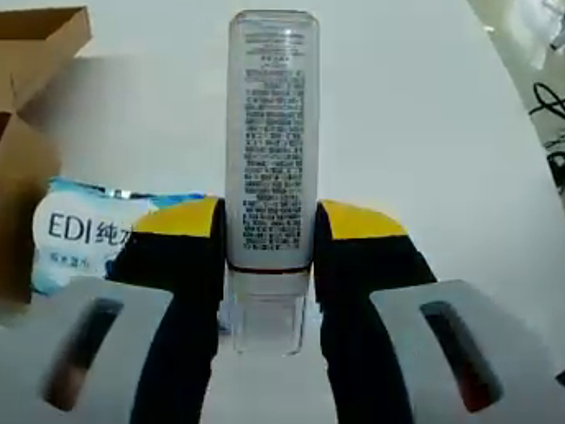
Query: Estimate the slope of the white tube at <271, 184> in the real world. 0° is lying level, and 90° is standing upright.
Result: 37°
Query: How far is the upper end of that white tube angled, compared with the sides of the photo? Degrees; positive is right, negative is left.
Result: 3
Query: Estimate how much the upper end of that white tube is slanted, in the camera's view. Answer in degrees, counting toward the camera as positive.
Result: 19
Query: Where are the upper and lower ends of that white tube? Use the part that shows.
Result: <277, 11> and <261, 352>
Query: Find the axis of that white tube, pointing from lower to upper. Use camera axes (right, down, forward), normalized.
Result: x=0.05, y=-0.94, z=-0.33
